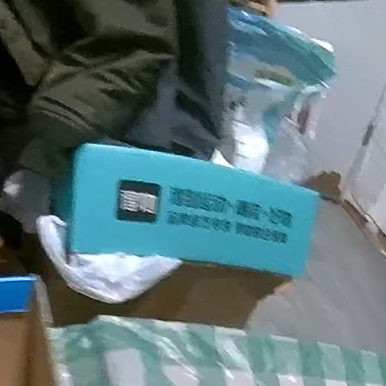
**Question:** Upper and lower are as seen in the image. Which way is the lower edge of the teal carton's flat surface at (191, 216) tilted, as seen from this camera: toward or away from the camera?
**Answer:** Away.

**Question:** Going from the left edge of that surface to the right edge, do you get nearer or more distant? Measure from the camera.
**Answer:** More distant.

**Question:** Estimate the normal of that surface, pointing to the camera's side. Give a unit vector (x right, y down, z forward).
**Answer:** [0.43, 0.18, -0.88]

